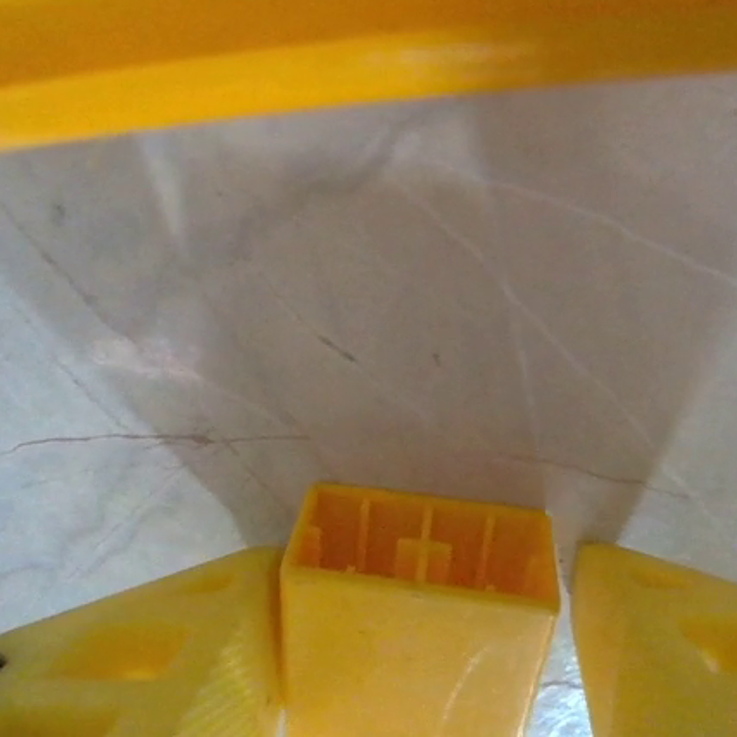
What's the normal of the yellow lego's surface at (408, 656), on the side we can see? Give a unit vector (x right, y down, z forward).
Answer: x=-0.14, y=0.44, z=-0.89
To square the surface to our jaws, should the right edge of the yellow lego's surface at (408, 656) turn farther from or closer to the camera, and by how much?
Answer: turn it 4° farther from the camera
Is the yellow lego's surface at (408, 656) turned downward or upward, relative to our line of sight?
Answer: downward
